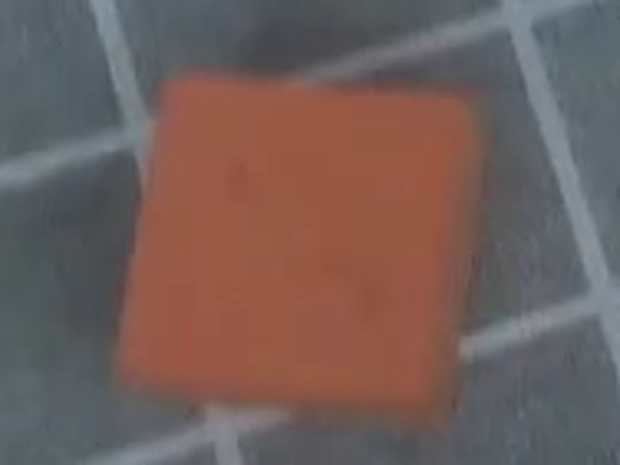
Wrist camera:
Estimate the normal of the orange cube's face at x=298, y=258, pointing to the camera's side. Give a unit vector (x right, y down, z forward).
[-0.04, -0.09, -0.99]
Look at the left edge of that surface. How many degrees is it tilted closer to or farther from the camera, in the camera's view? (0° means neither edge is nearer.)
2° farther
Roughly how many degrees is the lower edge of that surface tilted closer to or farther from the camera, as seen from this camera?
5° closer
